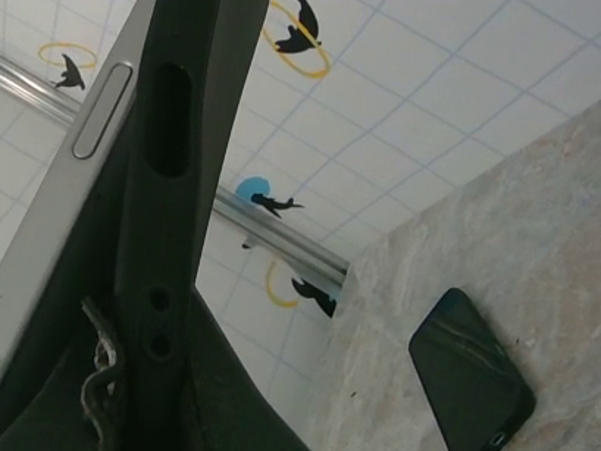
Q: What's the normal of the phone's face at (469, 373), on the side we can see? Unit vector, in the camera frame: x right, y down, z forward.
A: (-0.83, -0.50, -0.24)
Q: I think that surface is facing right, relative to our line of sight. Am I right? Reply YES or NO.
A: NO
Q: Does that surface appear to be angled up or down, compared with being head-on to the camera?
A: up
